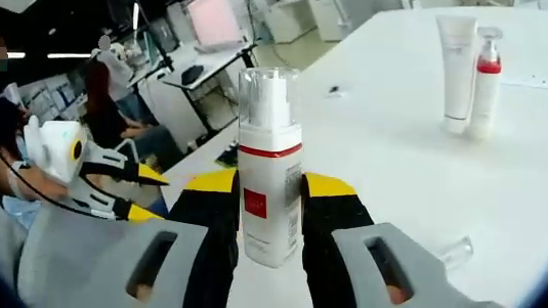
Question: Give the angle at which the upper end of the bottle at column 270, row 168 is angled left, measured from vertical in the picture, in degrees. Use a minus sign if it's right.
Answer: 3

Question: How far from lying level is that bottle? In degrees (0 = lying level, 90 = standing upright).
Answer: 59 degrees

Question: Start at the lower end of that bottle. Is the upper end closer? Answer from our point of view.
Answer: Yes

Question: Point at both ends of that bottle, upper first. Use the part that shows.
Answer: column 264, row 67 and column 275, row 267

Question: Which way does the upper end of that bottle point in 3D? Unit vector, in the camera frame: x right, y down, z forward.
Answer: x=-0.05, y=-0.95, z=-0.31

